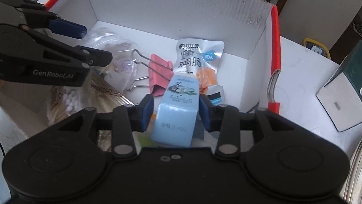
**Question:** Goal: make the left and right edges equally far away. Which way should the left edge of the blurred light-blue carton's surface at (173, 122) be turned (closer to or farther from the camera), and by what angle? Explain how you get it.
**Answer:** Normal (right, down, forward): (-0.05, -0.05, -1.00)
Result: turn it 5° closer to the camera

